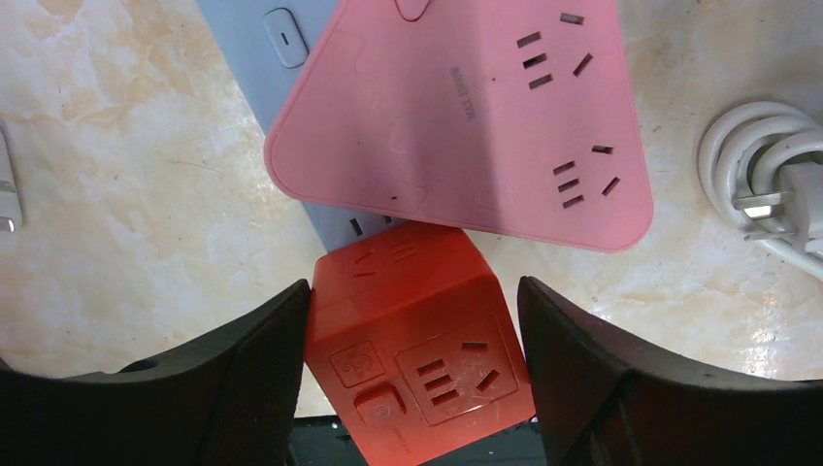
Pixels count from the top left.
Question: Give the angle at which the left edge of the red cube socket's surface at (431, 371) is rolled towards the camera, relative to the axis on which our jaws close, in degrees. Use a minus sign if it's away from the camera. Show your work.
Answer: Normal (right, down, forward): x=0.14, y=0.24, z=-0.96
Line between the fingertips: x=1.00, y=0.00, z=-0.02
Result: 9

